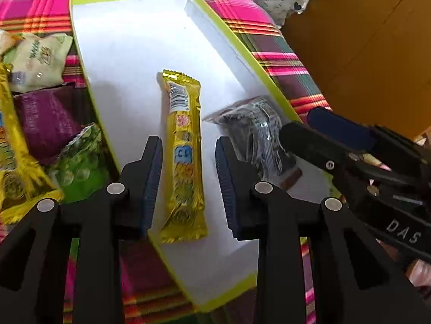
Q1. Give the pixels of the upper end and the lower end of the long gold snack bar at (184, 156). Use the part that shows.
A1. (184, 69) and (183, 242)

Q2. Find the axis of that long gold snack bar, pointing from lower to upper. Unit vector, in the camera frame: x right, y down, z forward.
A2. [-0.06, -0.95, 0.32]

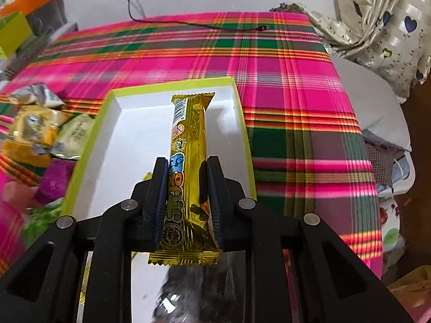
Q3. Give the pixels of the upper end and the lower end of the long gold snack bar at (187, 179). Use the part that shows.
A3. (189, 92) and (185, 265)

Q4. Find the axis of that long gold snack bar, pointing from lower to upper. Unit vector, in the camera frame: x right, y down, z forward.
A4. [-0.06, -0.86, 0.51]

